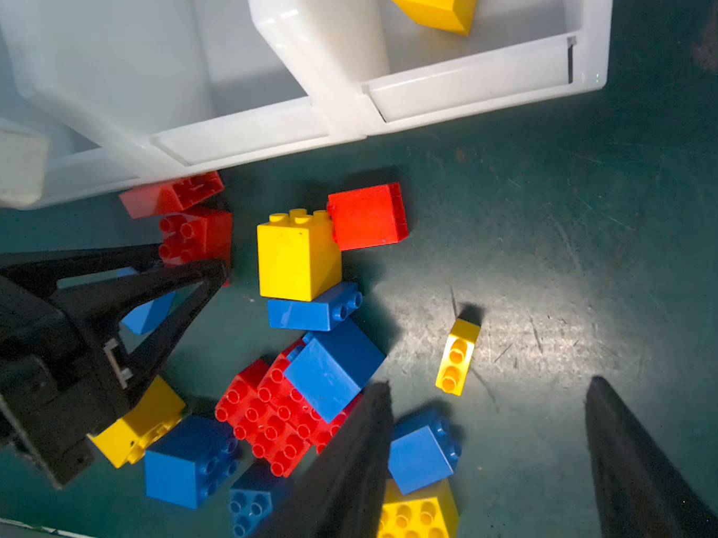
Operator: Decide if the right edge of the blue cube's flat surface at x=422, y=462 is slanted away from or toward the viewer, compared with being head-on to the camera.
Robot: toward
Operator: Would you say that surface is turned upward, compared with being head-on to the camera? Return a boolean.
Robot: false
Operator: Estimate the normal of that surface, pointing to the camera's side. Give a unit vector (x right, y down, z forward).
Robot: [-0.46, 0.27, -0.85]
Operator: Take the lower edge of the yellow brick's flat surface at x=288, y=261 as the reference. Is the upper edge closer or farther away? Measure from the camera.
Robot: closer
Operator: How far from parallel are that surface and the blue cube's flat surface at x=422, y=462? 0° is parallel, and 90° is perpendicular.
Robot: 2 deg
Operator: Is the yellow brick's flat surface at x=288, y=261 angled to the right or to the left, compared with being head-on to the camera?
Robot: left
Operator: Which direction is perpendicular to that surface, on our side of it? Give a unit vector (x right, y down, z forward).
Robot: [-0.44, 0.29, -0.85]
